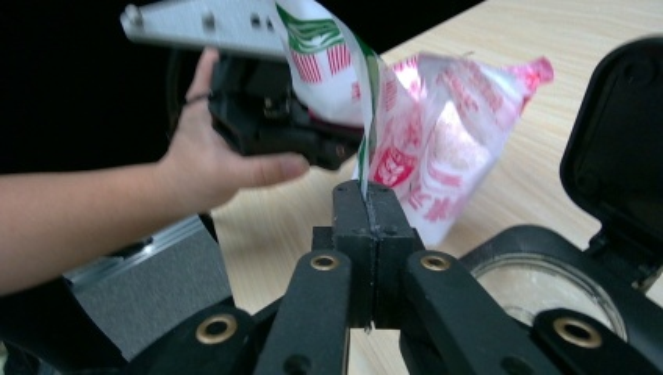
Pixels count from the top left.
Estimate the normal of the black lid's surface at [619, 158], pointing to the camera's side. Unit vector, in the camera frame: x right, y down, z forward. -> [-0.91, 0.36, -0.22]
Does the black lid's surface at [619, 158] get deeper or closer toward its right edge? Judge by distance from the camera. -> closer
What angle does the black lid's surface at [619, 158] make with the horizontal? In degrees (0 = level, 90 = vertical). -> 80°
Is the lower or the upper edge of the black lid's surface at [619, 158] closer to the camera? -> the upper edge
